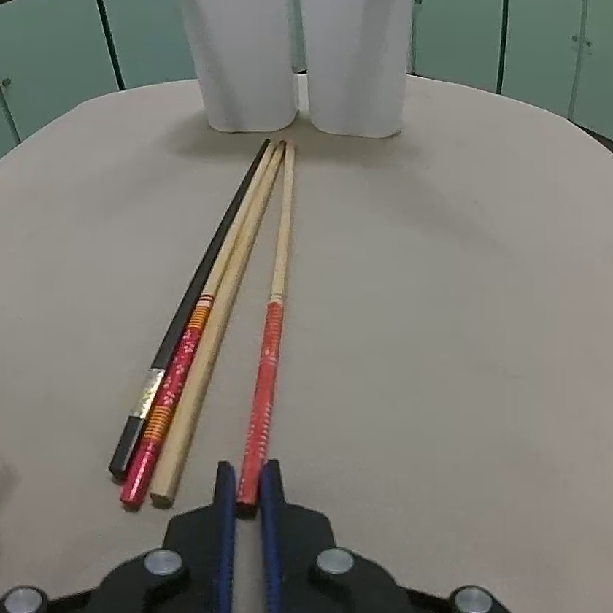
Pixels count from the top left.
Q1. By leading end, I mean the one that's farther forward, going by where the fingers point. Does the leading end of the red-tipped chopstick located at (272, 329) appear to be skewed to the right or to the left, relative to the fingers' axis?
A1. To the right

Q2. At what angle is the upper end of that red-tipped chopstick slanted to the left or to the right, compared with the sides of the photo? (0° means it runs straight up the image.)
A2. To the right by 7 deg

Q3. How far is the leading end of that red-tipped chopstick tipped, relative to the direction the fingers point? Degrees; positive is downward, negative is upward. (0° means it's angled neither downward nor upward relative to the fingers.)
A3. -37

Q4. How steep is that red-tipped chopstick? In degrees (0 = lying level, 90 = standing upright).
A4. 1 deg

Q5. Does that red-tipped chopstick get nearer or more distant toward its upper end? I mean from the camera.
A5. More distant

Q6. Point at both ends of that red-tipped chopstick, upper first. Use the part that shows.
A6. (294, 142) and (247, 517)

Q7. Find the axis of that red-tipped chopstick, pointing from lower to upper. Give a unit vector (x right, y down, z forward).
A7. (0.04, -0.69, 0.72)

